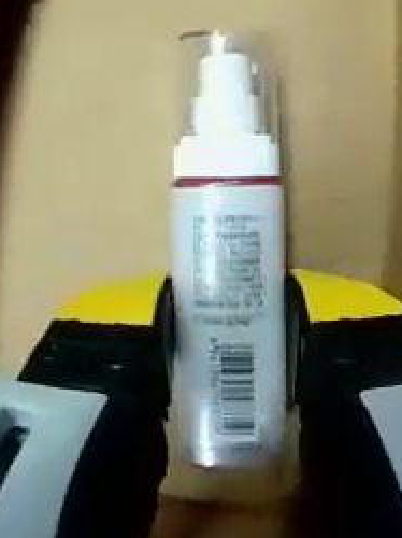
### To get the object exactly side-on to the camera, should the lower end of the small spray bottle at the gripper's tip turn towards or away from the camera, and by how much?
Turn it away from the camera by 3 deg

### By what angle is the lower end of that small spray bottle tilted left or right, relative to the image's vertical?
0 deg

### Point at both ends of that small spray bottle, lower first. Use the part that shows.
<228, 468> and <229, 33>

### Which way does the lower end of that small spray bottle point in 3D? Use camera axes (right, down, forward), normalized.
x=-0.02, y=1.00, z=0.00

